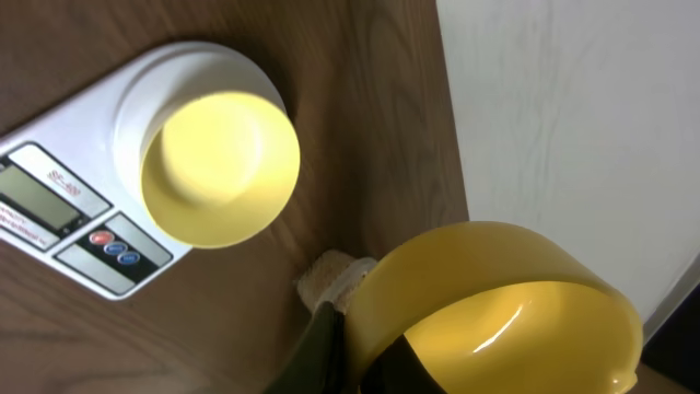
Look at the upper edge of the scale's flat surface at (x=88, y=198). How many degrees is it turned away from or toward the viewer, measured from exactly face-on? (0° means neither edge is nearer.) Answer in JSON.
{"direction": "toward", "degrees": 28}
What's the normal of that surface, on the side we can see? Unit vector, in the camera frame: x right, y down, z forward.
[0.58, 0.47, -0.67]
